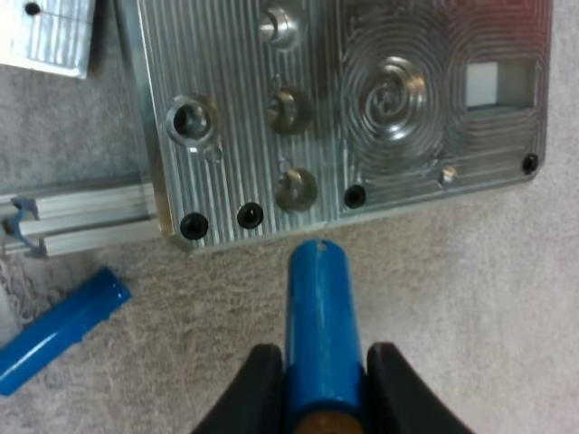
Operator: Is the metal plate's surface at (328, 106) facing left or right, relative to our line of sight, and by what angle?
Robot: right by 27 deg
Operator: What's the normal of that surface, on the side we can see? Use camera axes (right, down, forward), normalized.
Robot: [0.39, 0.22, -0.90]
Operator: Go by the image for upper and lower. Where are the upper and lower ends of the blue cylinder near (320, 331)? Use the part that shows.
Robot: (314, 240) and (328, 428)
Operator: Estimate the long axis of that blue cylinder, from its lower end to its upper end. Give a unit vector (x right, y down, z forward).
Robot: [0.01, -0.42, 0.91]
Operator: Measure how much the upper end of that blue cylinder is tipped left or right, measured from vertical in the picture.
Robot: left by 4 deg
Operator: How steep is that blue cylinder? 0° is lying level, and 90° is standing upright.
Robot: 64 deg
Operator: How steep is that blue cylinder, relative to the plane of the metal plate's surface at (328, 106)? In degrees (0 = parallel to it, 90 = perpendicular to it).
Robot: 64 deg
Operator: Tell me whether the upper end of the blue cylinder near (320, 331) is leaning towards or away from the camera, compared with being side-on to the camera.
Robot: away
